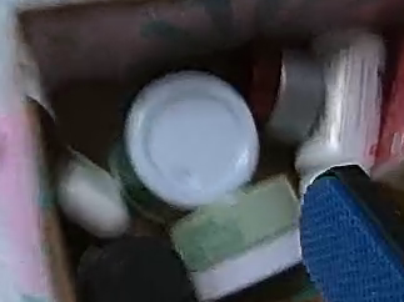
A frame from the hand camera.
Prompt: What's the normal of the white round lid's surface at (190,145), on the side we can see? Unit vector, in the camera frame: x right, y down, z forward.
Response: x=0.30, y=-0.26, z=-0.92

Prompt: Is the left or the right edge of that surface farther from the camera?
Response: right

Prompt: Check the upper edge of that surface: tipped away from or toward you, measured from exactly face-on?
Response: away

